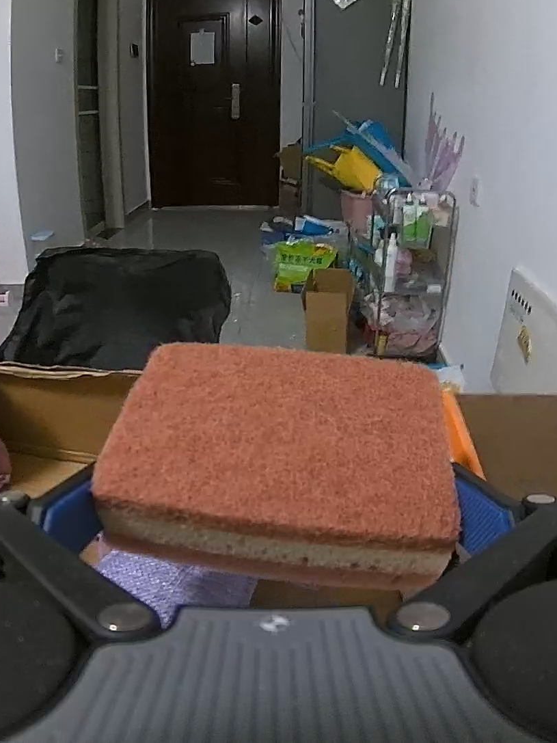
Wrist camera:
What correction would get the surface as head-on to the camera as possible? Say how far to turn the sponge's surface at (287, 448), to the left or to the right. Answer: turn it 5 degrees to the left
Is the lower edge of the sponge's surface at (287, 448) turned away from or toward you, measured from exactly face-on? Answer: toward me
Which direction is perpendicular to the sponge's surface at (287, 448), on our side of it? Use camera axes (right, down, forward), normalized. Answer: (0.05, -0.75, -0.65)
